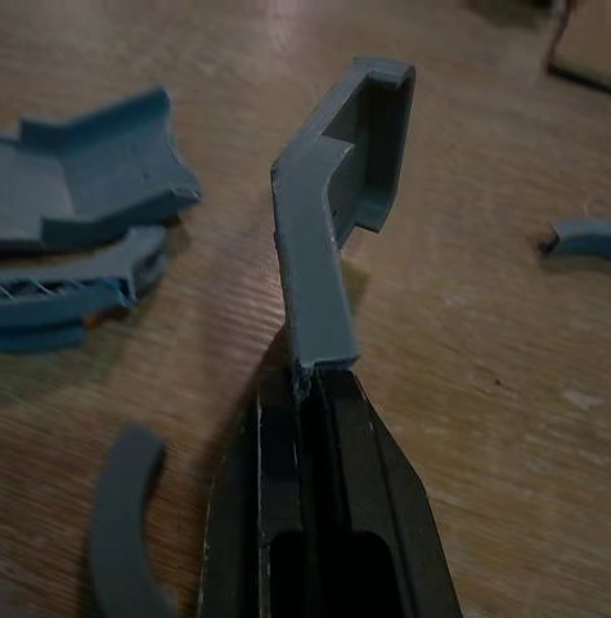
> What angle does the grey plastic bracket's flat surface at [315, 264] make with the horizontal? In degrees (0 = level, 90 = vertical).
14°
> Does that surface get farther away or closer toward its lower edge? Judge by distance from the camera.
closer
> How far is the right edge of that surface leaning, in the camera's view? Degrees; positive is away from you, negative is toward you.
3
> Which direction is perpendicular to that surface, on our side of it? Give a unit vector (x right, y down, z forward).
x=0.04, y=-0.46, z=-0.89
